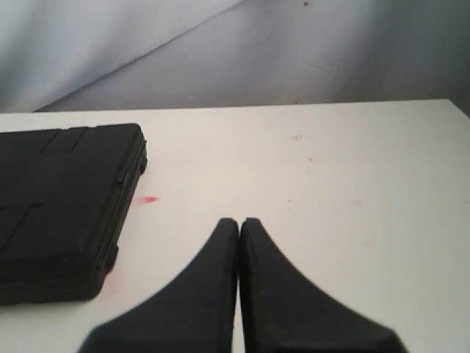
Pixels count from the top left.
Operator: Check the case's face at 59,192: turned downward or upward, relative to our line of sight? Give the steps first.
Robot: Normal (right, down, forward): (-0.04, -0.84, -0.55)
Result: upward
